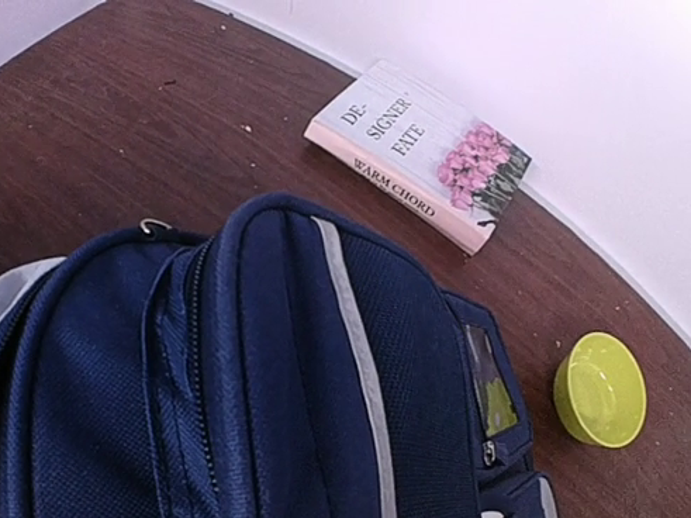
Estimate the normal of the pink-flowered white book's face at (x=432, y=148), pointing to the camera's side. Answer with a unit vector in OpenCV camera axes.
[0.20, -0.46, -0.86]

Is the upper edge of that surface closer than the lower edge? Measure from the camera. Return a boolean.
false

